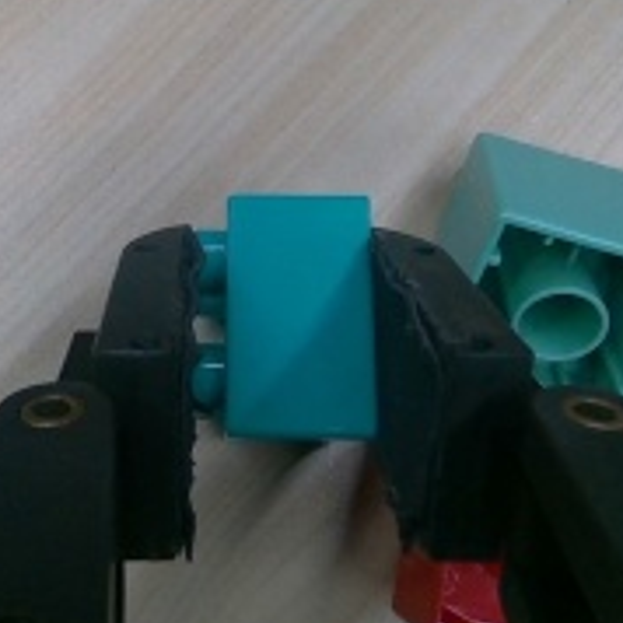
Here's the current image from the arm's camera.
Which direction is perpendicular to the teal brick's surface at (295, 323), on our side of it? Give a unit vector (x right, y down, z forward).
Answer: (0.10, -0.28, -0.95)
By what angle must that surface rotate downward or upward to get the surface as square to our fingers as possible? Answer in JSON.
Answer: {"turn": "down", "degrees": 39}
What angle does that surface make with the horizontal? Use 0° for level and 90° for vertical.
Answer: 6°
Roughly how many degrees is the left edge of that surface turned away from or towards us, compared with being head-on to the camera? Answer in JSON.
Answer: {"direction": "towards", "degrees": 5}
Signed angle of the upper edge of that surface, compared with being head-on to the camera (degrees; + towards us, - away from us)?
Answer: -15
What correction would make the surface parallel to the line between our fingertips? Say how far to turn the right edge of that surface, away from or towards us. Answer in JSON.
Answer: {"turn": "away", "degrees": 1}
